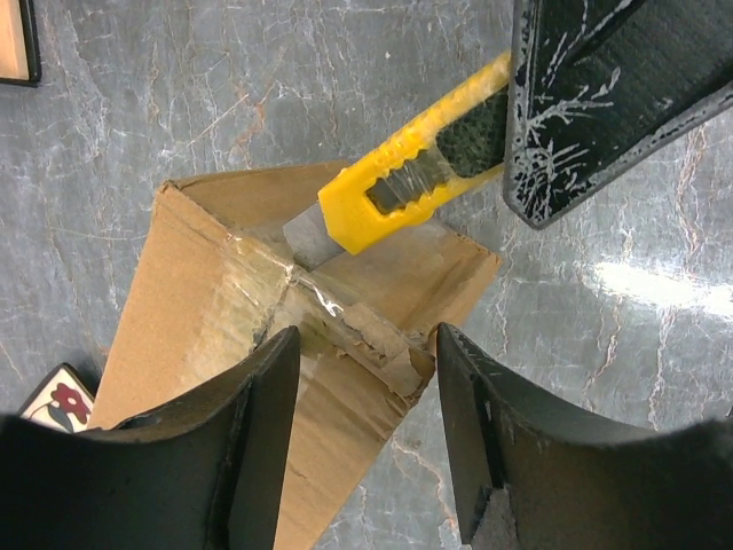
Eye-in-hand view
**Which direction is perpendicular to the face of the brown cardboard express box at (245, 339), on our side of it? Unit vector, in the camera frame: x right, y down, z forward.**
(-0.35, 0.25, -0.90)

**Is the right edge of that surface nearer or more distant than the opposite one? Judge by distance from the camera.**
nearer

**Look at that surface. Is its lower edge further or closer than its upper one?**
further

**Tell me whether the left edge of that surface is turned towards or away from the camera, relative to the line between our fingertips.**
away

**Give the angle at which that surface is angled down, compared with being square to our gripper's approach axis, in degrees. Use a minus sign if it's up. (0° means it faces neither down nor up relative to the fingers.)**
-35

